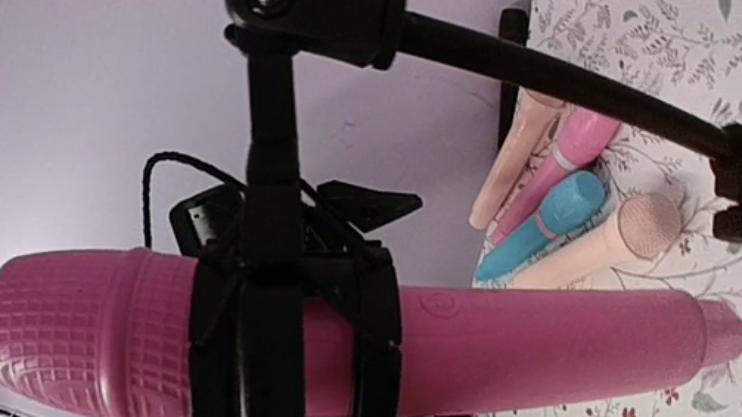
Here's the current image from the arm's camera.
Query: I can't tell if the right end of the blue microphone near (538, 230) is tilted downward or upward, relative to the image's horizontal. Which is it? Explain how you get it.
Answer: Ends: right (598, 179); left (476, 279)
Result: Upward
